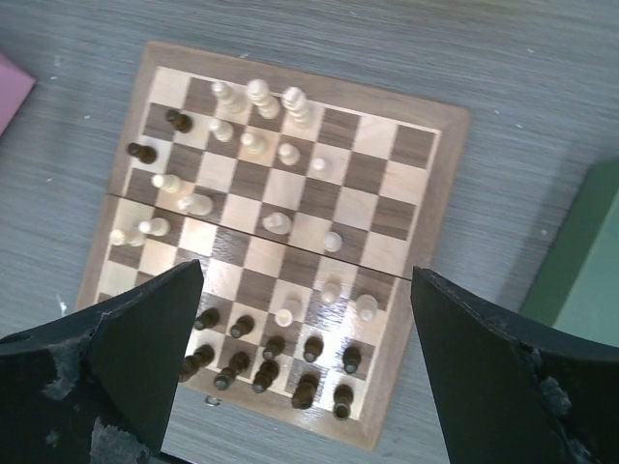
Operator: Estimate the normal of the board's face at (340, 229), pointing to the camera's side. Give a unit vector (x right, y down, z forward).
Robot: [-0.14, -0.02, -0.99]
